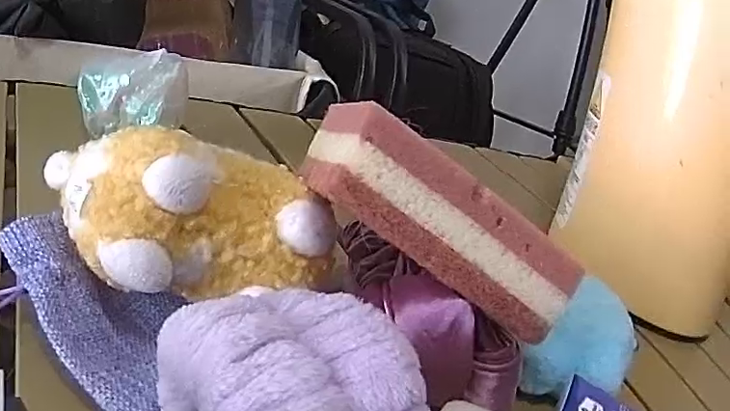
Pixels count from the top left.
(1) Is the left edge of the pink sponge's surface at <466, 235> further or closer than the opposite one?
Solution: closer
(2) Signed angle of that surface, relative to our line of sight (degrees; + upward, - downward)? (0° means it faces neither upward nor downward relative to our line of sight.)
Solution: -10
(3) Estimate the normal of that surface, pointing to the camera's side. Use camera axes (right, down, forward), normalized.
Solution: x=0.23, y=0.11, z=-0.97
